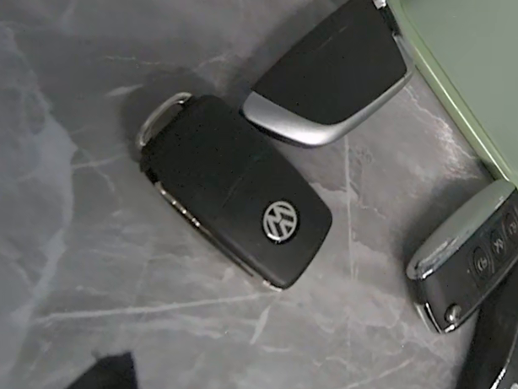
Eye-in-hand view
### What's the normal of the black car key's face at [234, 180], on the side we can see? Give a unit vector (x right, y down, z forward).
[0.30, -0.09, -0.95]

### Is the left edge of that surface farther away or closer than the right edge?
closer

